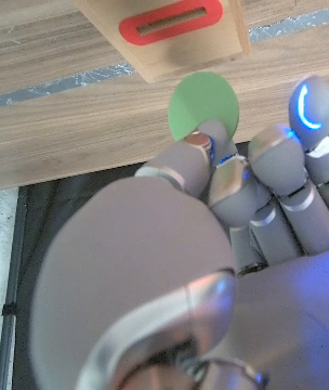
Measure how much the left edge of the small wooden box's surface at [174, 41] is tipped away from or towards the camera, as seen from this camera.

towards by 2 degrees

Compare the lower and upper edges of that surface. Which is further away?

lower

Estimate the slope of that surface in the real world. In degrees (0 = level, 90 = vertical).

1 degree

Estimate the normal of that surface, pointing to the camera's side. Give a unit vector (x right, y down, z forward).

[0.08, 0.97, -0.24]

